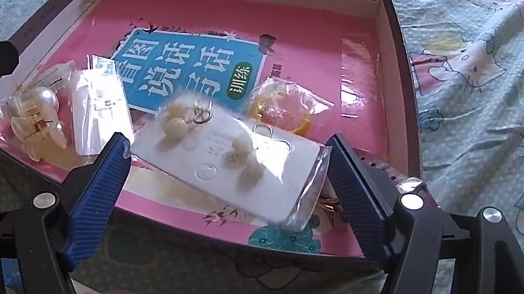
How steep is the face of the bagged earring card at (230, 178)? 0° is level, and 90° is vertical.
6°
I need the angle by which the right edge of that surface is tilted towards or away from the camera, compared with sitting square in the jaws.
9° towards the camera
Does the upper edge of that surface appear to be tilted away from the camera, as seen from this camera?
yes
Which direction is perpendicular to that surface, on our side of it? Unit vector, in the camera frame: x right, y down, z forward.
(-0.06, -0.54, -0.84)
